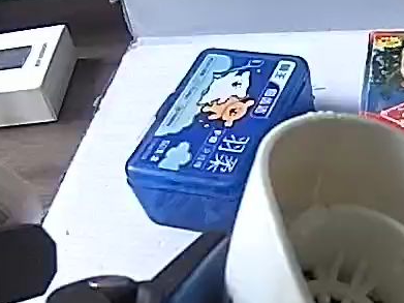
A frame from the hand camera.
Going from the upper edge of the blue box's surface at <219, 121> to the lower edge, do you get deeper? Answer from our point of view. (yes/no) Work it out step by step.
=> Normal (right, down, forward): [-0.25, -0.71, -0.66]
Result: No
